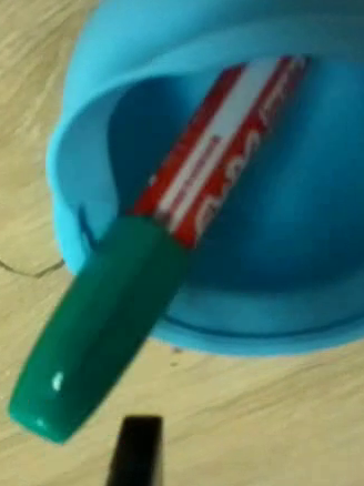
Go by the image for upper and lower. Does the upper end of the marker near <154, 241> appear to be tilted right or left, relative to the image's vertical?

right

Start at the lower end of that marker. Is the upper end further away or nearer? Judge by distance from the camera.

further away

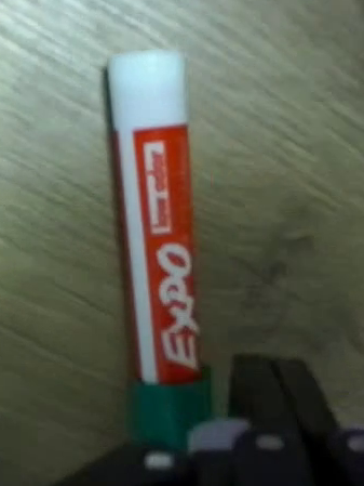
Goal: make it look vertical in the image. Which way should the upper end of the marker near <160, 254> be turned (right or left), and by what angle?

turn it 4° right

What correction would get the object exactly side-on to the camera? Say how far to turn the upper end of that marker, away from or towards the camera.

turn it 5° away from the camera

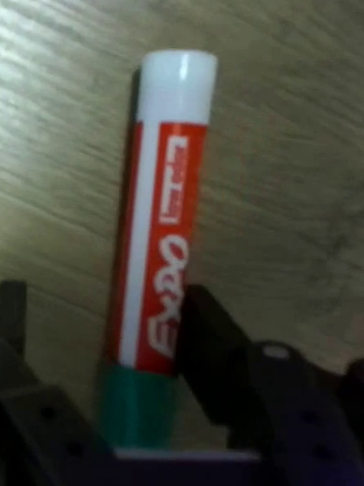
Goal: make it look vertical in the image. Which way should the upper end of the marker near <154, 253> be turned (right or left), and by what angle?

turn it 7° left

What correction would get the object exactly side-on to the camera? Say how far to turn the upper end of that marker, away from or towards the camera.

turn it 5° away from the camera

